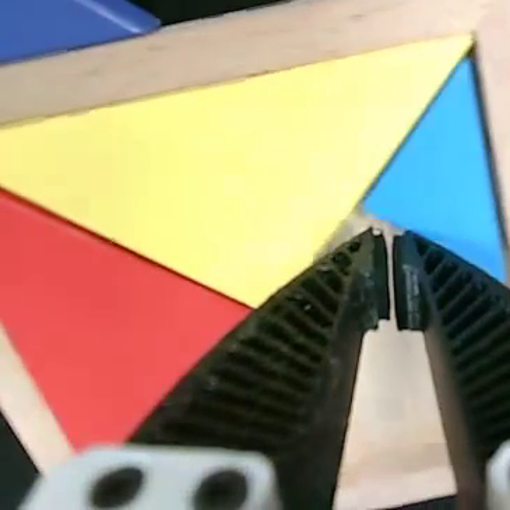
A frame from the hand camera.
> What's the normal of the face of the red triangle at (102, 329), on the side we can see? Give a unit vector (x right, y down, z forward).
(-0.12, 0.52, -0.84)
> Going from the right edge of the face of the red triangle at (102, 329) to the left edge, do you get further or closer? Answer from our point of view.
further
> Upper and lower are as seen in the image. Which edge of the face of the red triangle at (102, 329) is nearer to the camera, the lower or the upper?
upper
